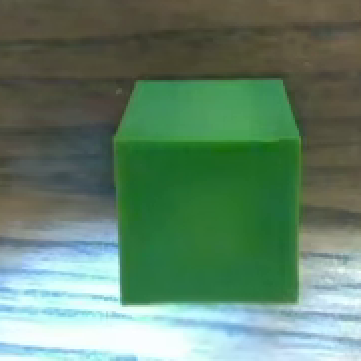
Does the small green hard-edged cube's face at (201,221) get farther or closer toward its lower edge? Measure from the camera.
farther

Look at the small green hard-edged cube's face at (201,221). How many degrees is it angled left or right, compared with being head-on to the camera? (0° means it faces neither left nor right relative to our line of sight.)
left by 2 deg

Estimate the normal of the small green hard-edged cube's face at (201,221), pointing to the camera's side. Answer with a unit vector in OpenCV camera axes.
x=-0.06, y=0.38, z=-0.92

